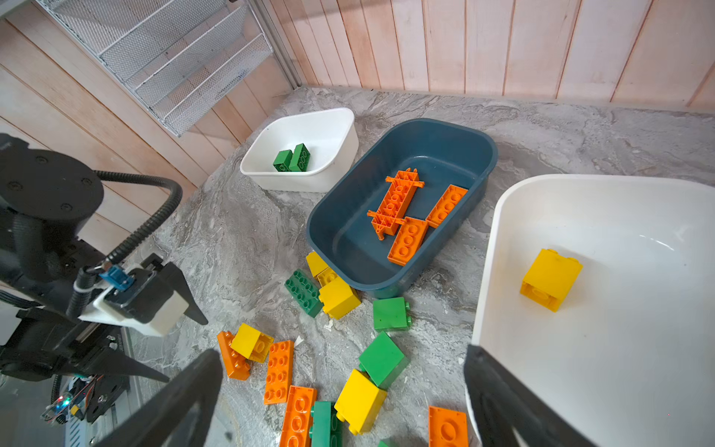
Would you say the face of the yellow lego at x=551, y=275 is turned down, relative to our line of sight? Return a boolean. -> False
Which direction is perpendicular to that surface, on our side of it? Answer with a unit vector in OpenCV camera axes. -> x=-0.35, y=-0.54, z=-0.77
